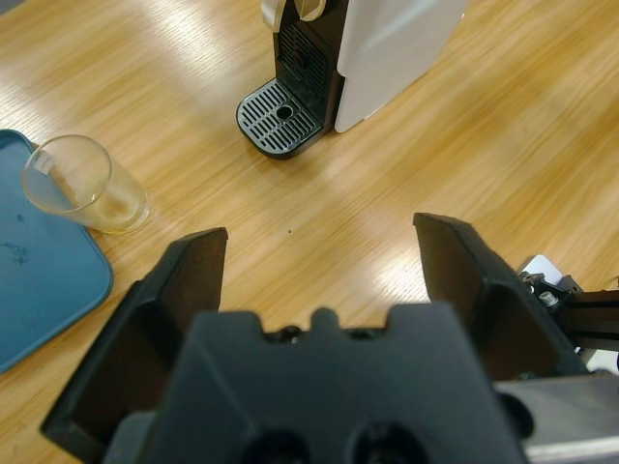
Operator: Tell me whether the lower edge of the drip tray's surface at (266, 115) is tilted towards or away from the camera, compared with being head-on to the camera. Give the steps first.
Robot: Normal (right, down, forward): x=0.08, y=-0.21, z=-0.97
Result: towards
